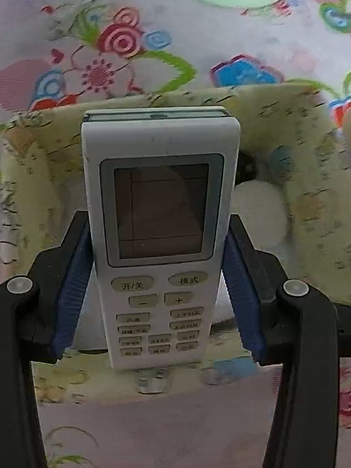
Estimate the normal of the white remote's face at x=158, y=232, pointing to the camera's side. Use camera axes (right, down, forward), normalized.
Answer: [0.16, 0.60, -0.79]
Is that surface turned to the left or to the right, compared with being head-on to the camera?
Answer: Right
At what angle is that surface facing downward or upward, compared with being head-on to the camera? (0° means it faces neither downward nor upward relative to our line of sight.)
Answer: 37 degrees down
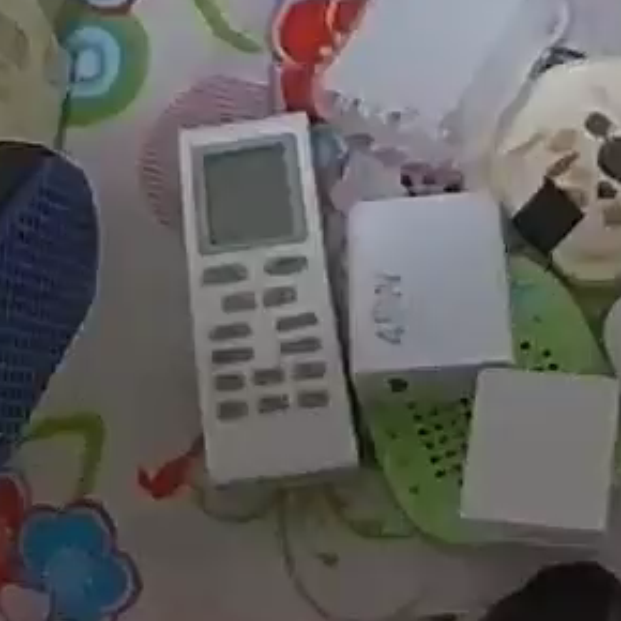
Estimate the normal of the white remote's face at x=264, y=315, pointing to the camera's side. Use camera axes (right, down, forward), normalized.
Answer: [-0.20, -0.38, -0.91]
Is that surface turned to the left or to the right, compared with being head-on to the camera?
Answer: Left
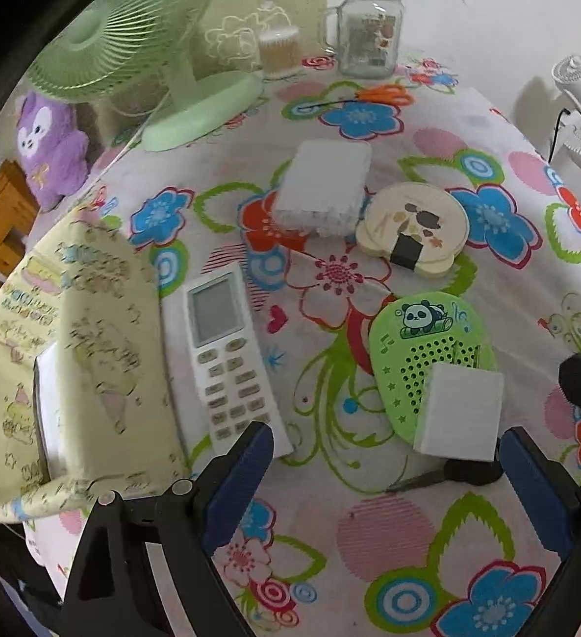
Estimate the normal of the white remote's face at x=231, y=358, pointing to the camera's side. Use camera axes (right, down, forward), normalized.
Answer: [-0.22, -0.35, -0.91]
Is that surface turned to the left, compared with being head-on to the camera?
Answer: Yes
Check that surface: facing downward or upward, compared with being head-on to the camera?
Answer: Up
